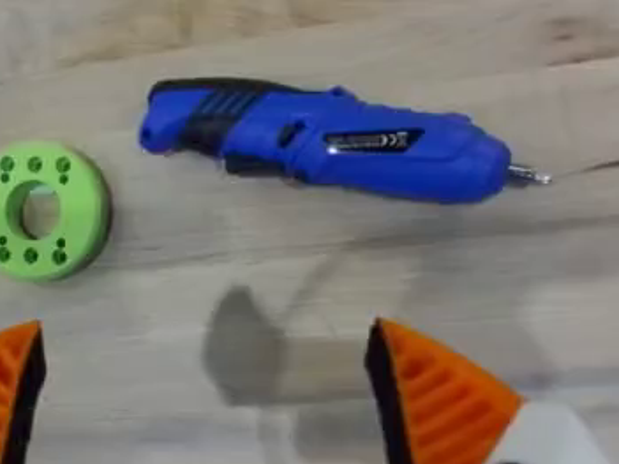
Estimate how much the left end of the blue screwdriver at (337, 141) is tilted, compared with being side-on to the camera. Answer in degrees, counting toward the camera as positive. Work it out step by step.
Ends: left (144, 105); right (549, 180)
Axis, right to left (right, down, forward): (-0.97, -0.23, 0.10)
Result: -5
